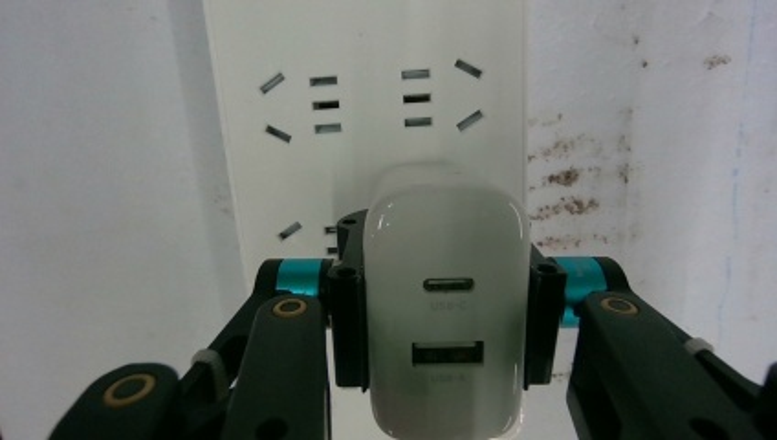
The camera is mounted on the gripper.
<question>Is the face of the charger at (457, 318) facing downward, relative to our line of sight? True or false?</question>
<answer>True</answer>
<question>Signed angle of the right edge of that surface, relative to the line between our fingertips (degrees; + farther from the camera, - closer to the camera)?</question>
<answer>-2</answer>
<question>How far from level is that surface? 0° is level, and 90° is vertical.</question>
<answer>2°</answer>
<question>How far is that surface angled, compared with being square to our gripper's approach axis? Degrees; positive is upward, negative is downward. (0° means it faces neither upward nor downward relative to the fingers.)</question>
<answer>7</answer>
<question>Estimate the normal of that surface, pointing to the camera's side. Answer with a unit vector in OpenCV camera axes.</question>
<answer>x=-0.03, y=0.20, z=-0.98</answer>
